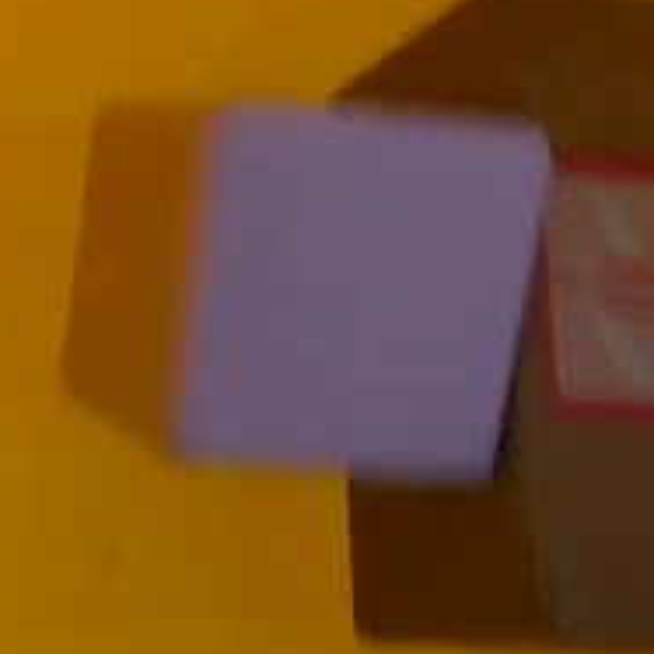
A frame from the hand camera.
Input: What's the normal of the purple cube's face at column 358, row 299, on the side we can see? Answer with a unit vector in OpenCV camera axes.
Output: x=0.33, y=0.20, z=-0.92
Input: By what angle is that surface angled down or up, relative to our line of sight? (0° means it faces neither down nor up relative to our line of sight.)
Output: down by 11 deg
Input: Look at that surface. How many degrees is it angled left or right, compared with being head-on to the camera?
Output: right by 21 deg
